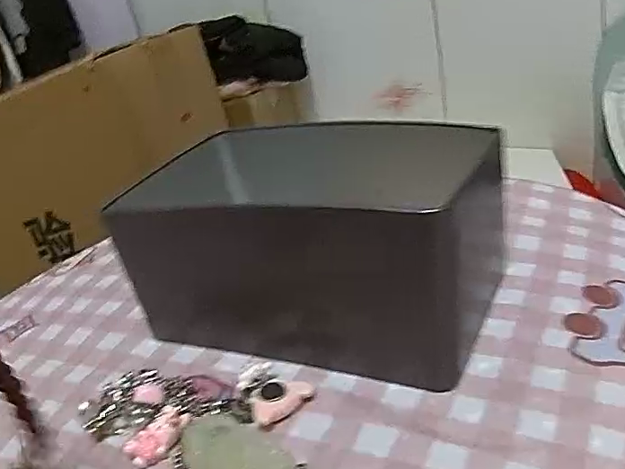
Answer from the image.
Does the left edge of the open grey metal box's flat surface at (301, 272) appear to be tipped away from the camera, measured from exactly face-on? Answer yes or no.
Yes
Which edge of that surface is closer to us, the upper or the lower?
The upper edge
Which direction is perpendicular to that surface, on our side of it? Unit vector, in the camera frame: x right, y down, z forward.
(-0.44, 0.46, -0.77)
